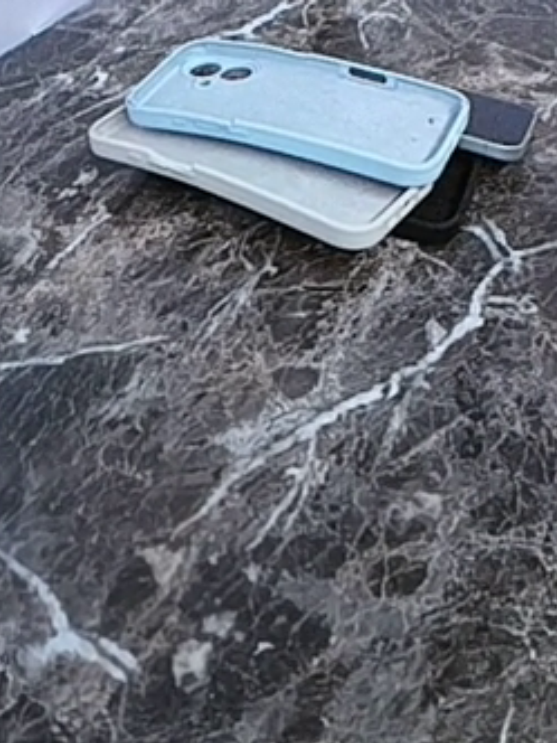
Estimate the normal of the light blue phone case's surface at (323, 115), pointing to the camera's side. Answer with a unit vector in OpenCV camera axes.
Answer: (-0.05, -0.65, -0.76)
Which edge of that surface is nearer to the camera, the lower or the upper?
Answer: lower
